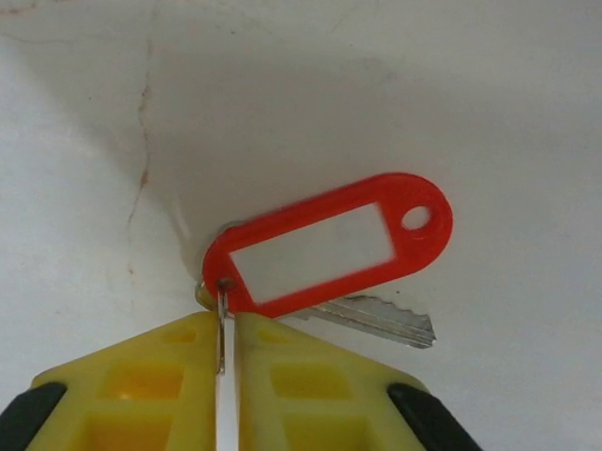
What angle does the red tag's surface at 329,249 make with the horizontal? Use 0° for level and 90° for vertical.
1 degree

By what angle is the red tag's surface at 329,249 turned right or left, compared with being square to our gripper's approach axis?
3 degrees left

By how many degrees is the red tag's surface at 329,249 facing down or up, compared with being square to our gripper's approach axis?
1 degree down

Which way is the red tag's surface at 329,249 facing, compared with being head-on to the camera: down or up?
down

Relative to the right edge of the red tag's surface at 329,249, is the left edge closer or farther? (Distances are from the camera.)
closer

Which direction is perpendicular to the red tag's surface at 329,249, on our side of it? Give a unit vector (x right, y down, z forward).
[0.08, 0.56, -0.82]

